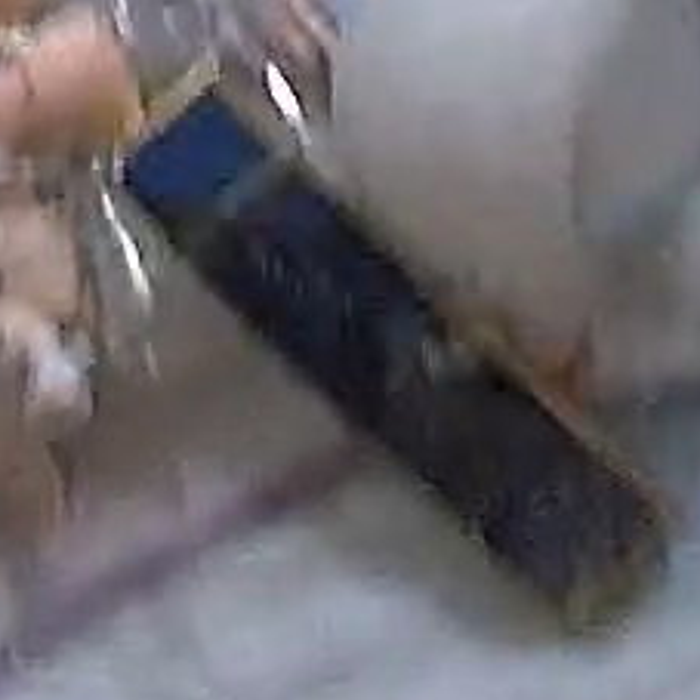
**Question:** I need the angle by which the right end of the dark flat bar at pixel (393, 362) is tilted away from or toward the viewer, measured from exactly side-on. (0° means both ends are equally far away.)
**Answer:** away from the viewer by 4 degrees

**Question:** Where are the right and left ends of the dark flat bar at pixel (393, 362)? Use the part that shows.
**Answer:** (640, 586) and (158, 124)

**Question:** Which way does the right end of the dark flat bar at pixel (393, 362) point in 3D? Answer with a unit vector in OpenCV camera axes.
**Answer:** [0.69, 0.72, 0.04]

